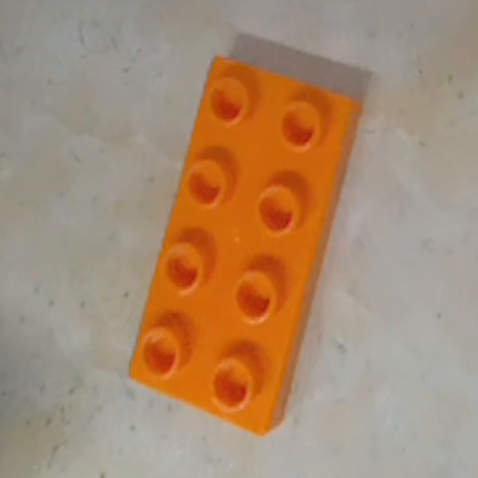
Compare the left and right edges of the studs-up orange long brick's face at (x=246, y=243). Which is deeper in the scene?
left

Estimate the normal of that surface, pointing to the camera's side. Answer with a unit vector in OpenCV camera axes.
x=-0.36, y=0.07, z=-0.93

